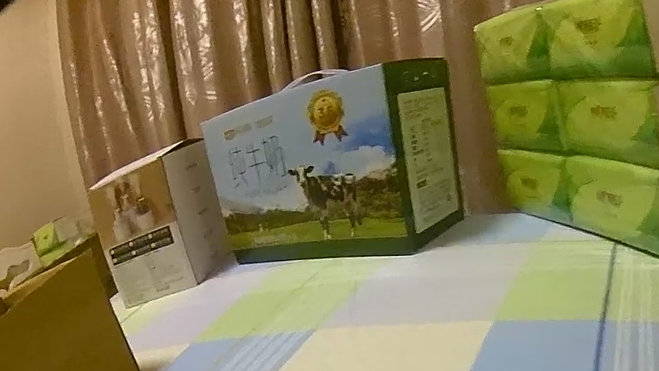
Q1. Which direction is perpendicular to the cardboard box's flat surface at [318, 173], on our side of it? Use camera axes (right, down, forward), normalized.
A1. x=-0.61, y=0.25, z=-0.76

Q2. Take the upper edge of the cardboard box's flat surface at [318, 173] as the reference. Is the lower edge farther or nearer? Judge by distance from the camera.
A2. Farther

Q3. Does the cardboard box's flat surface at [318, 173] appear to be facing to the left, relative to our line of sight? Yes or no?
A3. Yes

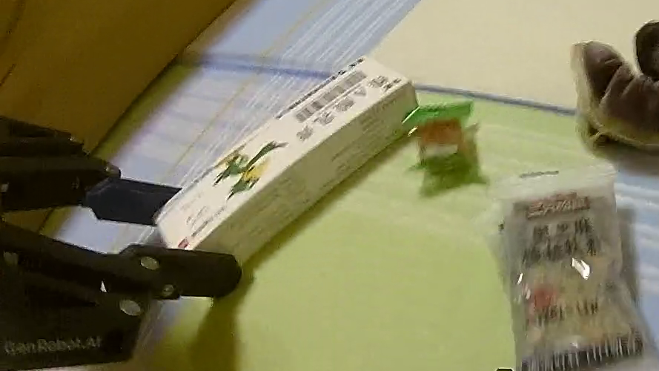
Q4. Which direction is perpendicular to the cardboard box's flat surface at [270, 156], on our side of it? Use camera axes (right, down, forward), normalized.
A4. x=-0.34, y=-0.65, z=-0.68

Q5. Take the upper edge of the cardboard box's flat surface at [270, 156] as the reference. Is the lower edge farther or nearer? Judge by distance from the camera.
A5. Nearer

